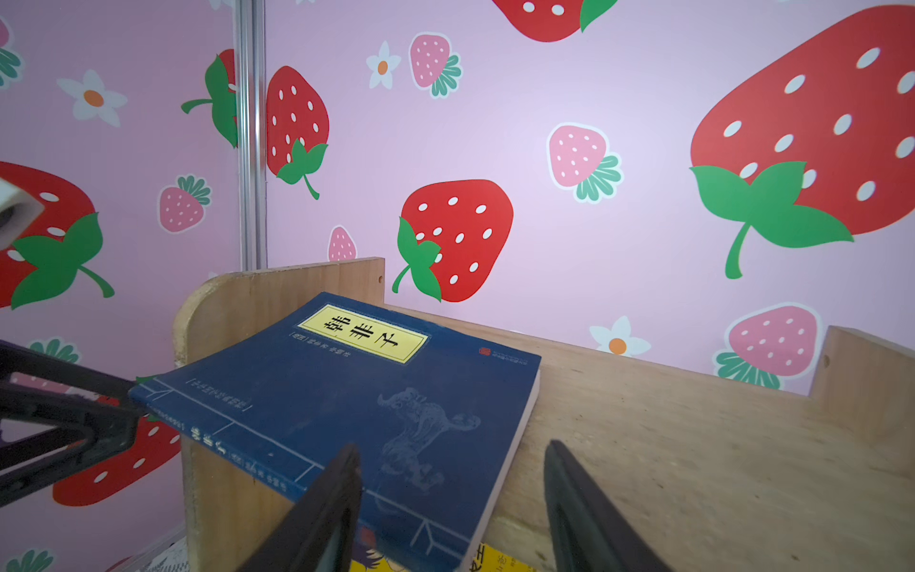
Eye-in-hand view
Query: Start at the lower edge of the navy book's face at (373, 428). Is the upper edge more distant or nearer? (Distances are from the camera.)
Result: More distant
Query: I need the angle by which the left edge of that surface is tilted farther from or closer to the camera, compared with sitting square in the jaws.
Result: 2° closer to the camera
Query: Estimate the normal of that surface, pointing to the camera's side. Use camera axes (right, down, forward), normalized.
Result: x=0.04, y=-0.94, z=-0.34
